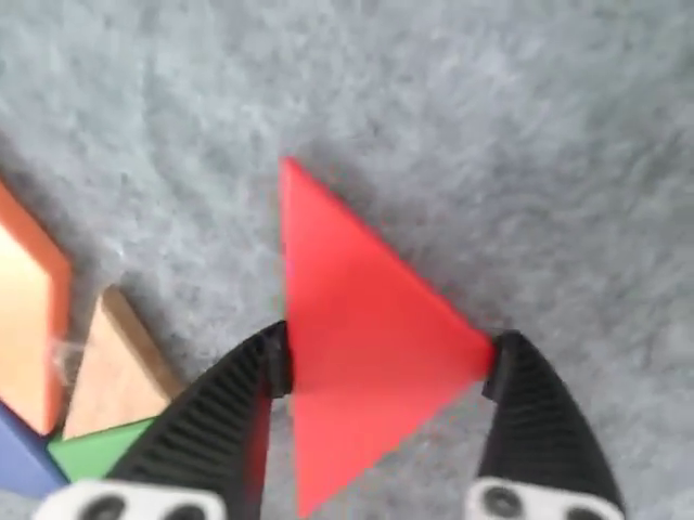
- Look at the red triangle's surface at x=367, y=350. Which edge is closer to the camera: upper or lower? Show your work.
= Normal (right, down, forward): [-0.05, 0.44, -0.90]
Result: Upper.
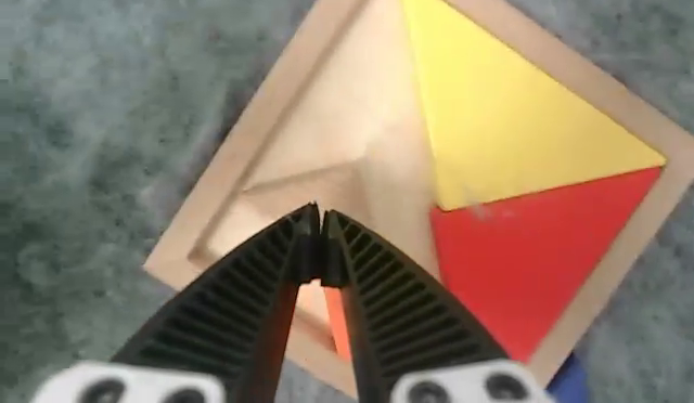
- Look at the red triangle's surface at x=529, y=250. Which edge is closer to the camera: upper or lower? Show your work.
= Normal (right, down, forward): [0.04, 0.21, -0.98]
Result: Upper.
